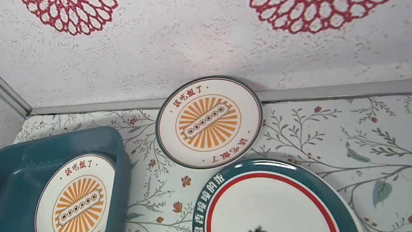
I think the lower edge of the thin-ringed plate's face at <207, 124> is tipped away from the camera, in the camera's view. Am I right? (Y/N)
N

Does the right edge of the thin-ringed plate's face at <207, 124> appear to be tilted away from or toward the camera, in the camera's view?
Toward the camera.

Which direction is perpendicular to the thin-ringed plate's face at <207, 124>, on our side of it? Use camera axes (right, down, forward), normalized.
x=-0.24, y=-0.56, z=-0.79

